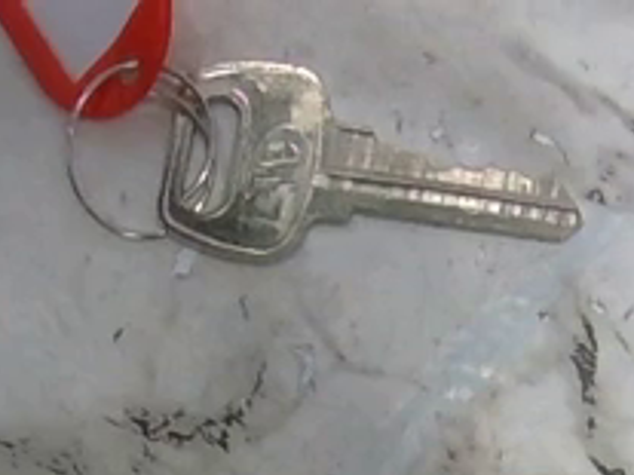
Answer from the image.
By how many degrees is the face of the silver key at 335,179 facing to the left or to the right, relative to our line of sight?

Left by 4°

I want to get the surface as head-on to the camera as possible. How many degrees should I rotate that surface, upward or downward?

Turn it down by 25°

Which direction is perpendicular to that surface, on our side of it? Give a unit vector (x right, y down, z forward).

[-0.08, -0.38, -0.92]

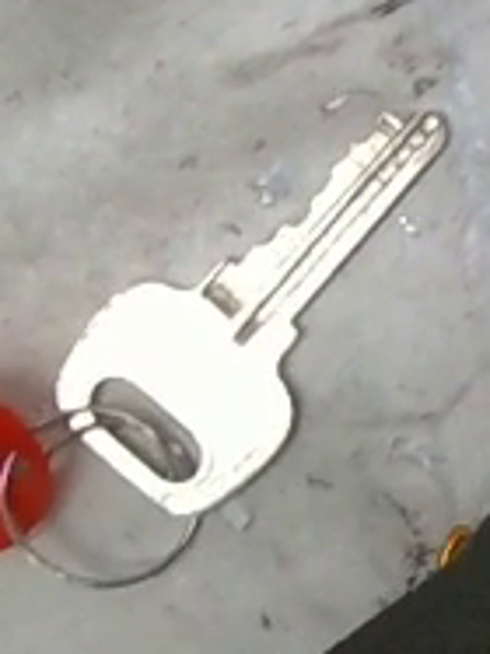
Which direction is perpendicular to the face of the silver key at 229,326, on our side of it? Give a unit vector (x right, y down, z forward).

[-0.28, 0.04, -0.96]

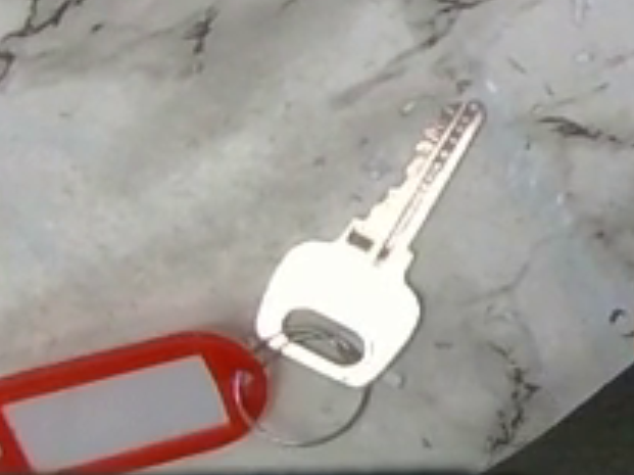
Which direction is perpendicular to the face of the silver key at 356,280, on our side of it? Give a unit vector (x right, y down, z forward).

[-0.19, 0.03, -0.98]

